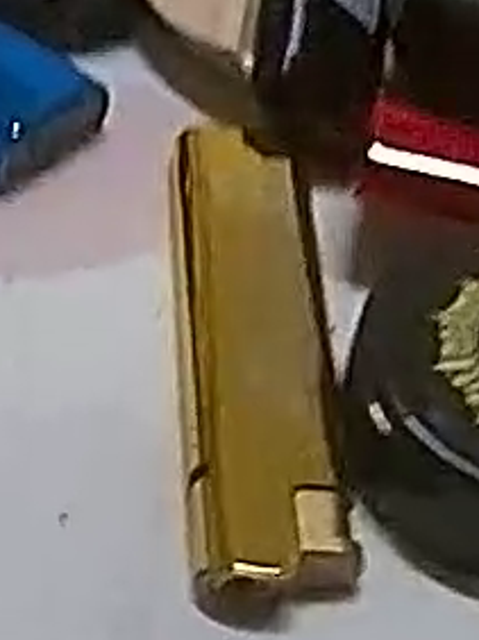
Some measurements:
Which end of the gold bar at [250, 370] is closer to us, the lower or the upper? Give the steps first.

Ends: upper [232, 121]; lower [270, 619]
Axis, lower to upper (right, down, forward): (-0.05, -0.75, 0.66)
Result: Lower

